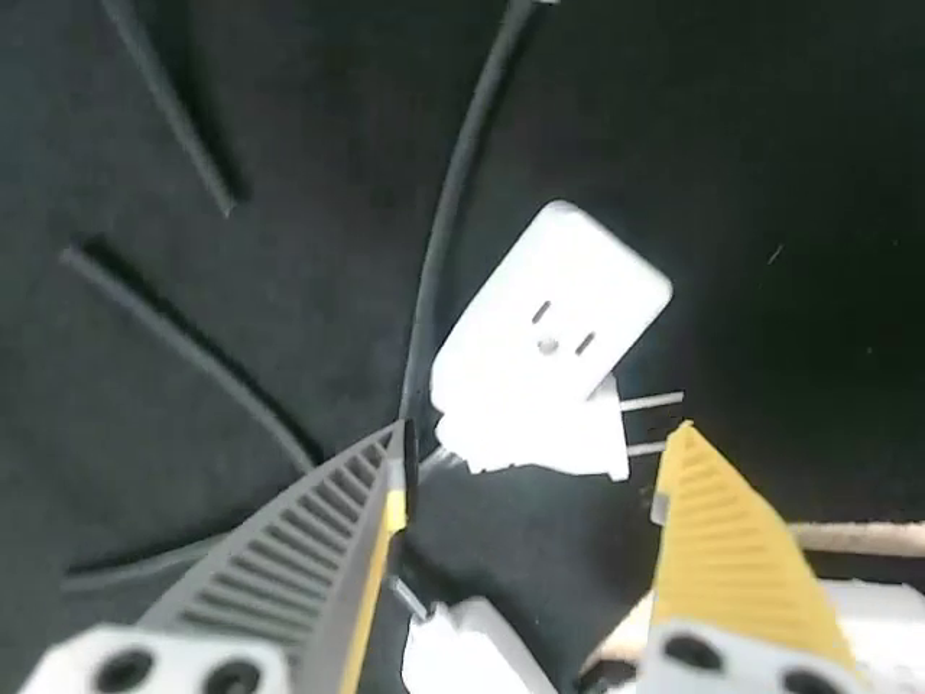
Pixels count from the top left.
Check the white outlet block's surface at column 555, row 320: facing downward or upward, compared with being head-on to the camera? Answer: down
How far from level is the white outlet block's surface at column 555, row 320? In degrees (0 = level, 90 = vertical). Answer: 4 degrees
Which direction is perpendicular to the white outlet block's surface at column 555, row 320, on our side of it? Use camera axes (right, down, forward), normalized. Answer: [-0.11, 0.36, -0.93]
